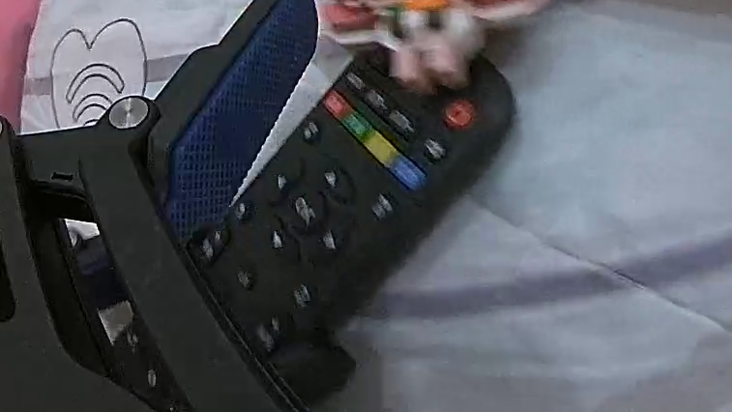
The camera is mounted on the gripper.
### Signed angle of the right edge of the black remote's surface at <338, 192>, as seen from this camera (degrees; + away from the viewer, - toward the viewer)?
-27

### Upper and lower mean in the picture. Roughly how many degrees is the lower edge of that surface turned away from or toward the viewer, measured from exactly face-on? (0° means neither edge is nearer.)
toward by 4°

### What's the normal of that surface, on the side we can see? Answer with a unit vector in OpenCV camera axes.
(-0.42, -0.03, -0.91)

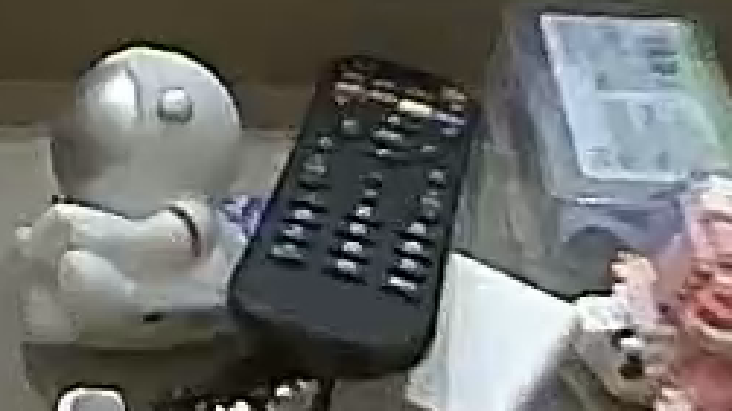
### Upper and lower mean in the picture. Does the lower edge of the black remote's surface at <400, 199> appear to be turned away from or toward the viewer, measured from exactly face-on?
toward

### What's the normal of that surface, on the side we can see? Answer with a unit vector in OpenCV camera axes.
(0.24, -0.85, -0.48)

